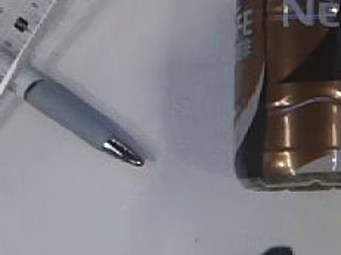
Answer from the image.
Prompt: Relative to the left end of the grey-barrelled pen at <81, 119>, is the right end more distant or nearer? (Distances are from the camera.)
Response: Nearer.

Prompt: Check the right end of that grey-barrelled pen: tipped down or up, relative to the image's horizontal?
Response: Down.

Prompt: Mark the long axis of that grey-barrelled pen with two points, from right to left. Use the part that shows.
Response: <144, 163> and <14, 72>

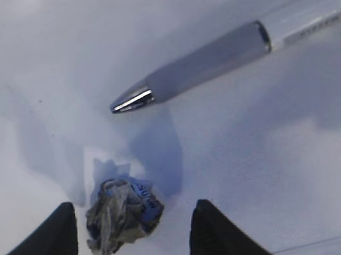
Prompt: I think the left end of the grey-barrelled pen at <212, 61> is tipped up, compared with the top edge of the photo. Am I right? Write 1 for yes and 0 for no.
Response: 0

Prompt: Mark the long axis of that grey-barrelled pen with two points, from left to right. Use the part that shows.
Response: <110, 109> and <340, 0>

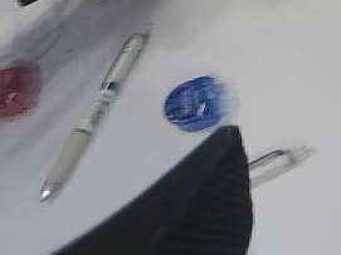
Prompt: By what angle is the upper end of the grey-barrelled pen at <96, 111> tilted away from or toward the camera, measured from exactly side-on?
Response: Away by 5 degrees.

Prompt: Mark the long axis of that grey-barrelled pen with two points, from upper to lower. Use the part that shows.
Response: <145, 28> and <43, 202>

